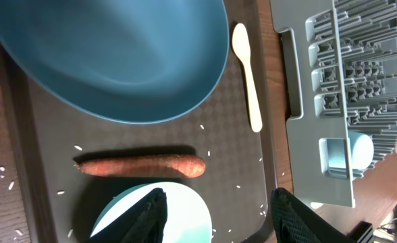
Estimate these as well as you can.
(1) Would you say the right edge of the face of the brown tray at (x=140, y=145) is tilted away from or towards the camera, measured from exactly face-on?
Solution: away
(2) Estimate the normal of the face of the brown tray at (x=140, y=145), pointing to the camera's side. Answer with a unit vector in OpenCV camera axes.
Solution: [0.52, -0.03, -0.85]
